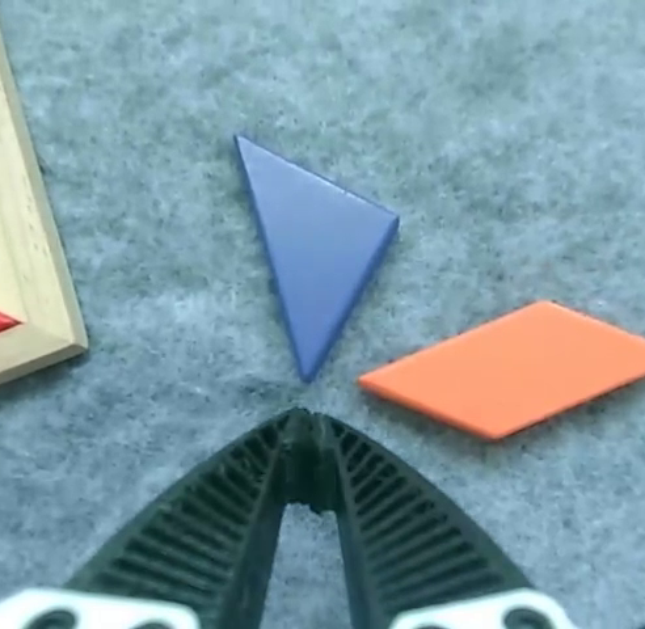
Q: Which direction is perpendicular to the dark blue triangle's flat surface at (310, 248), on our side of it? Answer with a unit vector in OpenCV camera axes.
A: x=-0.04, y=-0.25, z=-0.97
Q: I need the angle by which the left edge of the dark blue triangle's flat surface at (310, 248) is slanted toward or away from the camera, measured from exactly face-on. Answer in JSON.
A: {"direction": "away", "degrees": 4}
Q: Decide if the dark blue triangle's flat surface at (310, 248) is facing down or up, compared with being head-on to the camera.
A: Up.
